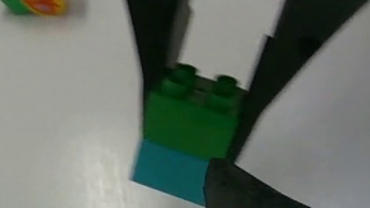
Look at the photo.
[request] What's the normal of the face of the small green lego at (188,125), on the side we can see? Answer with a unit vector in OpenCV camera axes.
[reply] x=-0.16, y=0.33, z=-0.93
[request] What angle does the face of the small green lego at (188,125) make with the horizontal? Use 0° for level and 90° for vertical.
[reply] 53 deg
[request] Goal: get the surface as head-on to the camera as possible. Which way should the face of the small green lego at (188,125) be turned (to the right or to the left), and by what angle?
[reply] Turn it 9 deg to the right
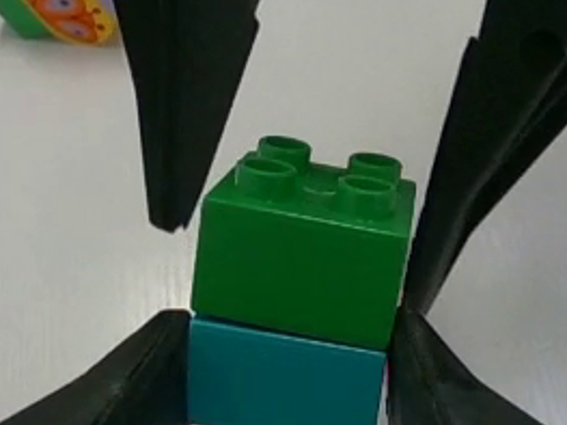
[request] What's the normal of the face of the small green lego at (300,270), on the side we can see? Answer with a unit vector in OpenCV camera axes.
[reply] x=-0.17, y=0.32, z=-0.93
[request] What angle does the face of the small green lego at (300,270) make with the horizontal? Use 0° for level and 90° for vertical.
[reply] 53 deg
